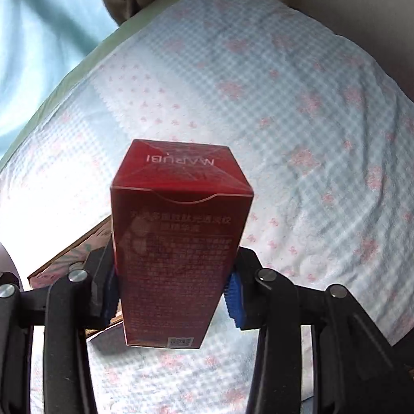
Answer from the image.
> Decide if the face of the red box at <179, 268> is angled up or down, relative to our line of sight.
Down.
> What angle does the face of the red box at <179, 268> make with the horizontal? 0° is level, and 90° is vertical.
44 degrees.
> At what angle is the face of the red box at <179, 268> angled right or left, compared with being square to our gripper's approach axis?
0 degrees.
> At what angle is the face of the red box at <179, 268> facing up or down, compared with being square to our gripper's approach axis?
8 degrees down.
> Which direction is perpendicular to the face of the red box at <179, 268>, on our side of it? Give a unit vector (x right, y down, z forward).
(0.14, 0.53, -0.84)
